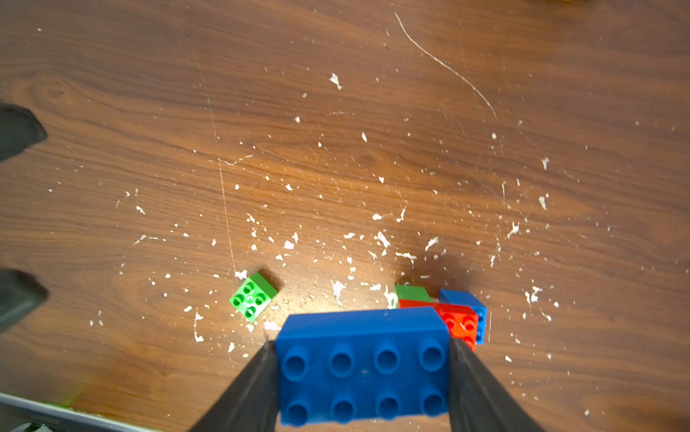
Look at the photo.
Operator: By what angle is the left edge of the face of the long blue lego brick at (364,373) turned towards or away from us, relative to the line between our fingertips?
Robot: 0°
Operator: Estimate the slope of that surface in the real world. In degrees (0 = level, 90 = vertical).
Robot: 6°
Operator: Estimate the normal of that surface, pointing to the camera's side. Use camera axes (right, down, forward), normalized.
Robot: x=-0.05, y=-0.06, z=-1.00
